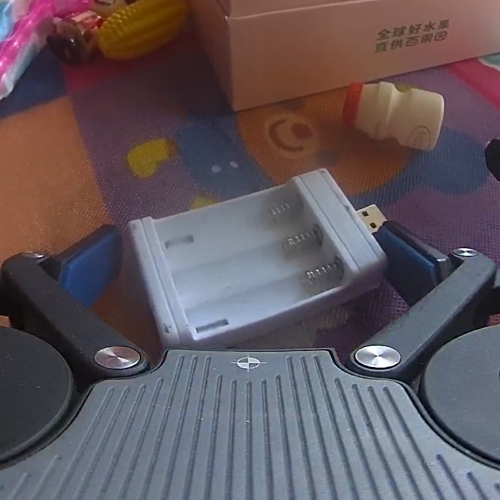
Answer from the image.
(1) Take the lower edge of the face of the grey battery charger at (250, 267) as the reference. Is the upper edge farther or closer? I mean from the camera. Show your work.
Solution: Normal (right, down, forward): (0.02, -0.51, -0.86)
Result: Farther.
